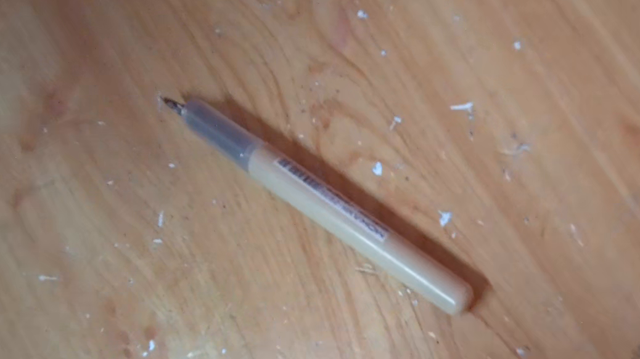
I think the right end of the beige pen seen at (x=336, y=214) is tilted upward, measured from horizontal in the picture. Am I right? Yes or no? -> no
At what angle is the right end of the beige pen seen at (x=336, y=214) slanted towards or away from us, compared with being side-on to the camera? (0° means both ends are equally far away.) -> towards by 34 degrees
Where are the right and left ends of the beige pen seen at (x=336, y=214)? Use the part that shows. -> (x=466, y=307) and (x=166, y=92)
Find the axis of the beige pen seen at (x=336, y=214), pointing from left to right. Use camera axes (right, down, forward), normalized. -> x=0.71, y=0.44, z=-0.54
